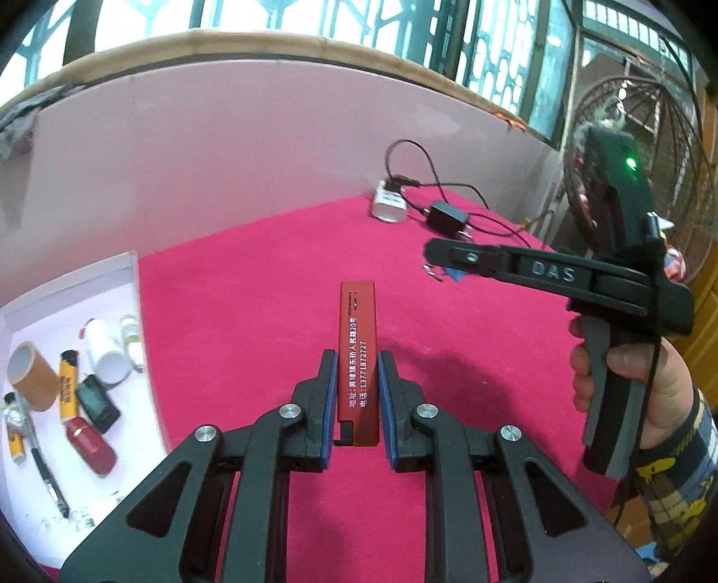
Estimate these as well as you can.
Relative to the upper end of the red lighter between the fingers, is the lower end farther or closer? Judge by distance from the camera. Closer
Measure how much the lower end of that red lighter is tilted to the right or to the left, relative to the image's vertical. 0 deg
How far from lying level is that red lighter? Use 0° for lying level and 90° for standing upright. 15 deg
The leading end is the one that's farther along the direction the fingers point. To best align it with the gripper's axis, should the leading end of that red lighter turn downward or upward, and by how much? Turn it down by 42 deg
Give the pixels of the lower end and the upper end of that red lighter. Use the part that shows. (356, 445) and (357, 281)
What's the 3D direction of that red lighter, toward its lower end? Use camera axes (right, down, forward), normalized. x=0.00, y=0.83, z=-0.55
